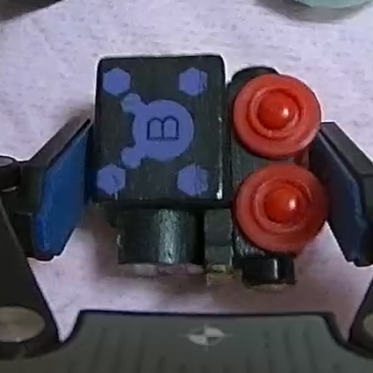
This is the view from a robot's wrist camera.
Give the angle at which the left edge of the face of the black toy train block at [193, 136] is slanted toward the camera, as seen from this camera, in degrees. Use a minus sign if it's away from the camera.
-4
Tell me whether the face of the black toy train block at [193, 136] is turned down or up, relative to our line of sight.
up
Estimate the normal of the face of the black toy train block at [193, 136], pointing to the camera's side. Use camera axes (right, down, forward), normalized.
[-0.08, -0.20, -0.98]
